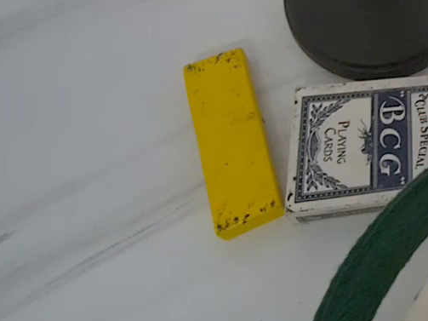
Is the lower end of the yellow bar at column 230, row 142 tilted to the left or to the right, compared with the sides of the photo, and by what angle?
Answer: 11 degrees right.
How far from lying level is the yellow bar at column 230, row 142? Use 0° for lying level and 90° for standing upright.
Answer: 1 degree.
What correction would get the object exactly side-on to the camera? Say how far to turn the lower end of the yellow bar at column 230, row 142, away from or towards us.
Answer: Turn it 23 degrees away from us.
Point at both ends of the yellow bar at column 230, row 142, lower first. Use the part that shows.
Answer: column 248, row 232 and column 213, row 54
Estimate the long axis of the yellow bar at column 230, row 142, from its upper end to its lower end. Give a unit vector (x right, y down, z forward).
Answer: (0.21, 0.91, -0.36)
